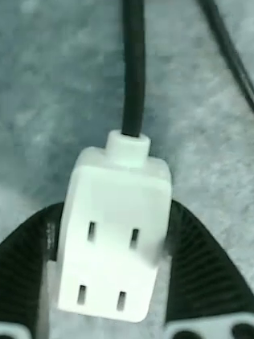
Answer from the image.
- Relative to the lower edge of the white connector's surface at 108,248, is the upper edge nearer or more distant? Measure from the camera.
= Nearer
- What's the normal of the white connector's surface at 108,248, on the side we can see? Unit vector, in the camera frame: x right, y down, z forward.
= x=0.03, y=0.38, z=-0.92
